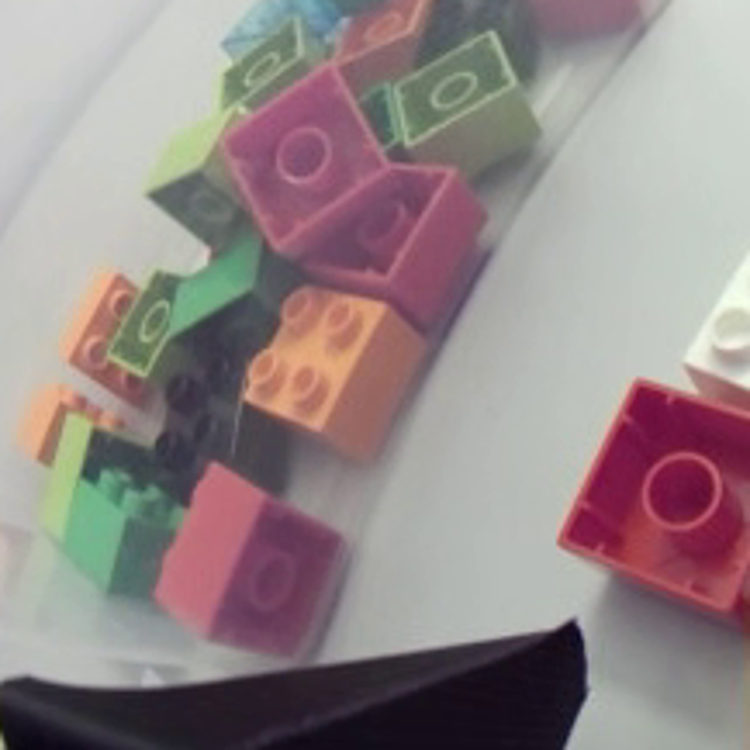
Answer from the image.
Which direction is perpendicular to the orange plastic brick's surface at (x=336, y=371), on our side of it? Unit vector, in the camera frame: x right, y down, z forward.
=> (0.72, 0.23, -0.65)
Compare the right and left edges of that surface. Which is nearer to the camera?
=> the left edge
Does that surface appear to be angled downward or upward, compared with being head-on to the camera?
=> downward
